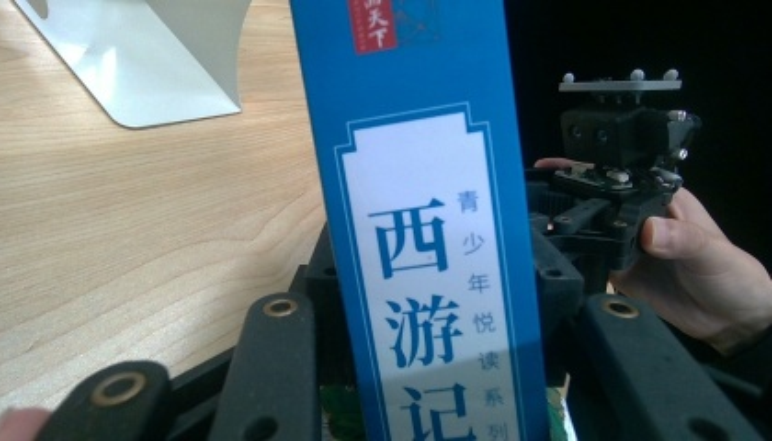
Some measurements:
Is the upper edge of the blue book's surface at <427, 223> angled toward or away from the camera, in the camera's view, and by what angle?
Toward by 13 deg.
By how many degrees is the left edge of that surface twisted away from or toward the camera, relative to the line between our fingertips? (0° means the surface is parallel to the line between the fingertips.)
Away by 3 deg.
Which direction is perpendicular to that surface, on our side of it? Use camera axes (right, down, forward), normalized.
[-0.05, 0.22, -0.97]
